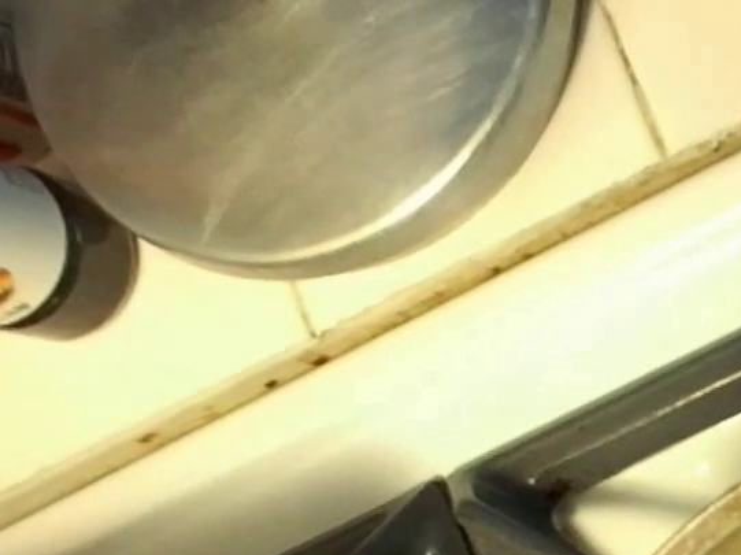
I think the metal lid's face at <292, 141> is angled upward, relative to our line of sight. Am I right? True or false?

True

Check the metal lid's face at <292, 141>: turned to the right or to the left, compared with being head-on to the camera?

Left

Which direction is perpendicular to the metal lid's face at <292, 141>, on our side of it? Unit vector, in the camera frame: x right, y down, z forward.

x=-0.58, y=-0.16, z=-0.80

